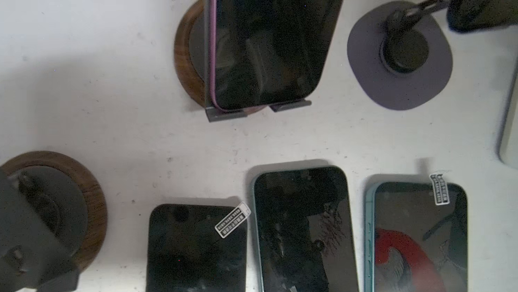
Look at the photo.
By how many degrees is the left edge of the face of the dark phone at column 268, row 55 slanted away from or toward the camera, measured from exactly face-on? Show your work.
Normal (right, down, forward): [0.40, 0.50, -0.77]
Result: 26 degrees toward
